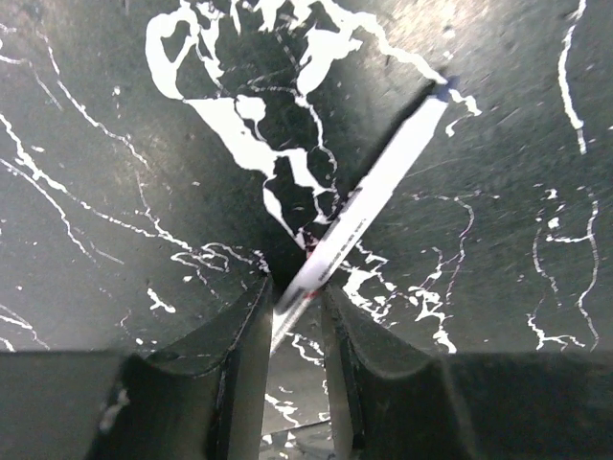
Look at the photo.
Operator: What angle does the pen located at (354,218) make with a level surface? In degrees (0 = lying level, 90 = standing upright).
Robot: 1 deg
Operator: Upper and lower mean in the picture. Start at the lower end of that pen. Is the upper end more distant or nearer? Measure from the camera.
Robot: nearer
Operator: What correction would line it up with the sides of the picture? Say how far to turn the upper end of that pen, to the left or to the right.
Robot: turn it to the left by 36 deg
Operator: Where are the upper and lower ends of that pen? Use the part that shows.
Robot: (455,78) and (261,346)
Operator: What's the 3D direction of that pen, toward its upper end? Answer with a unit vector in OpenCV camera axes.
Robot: [0.45, -0.71, -0.54]
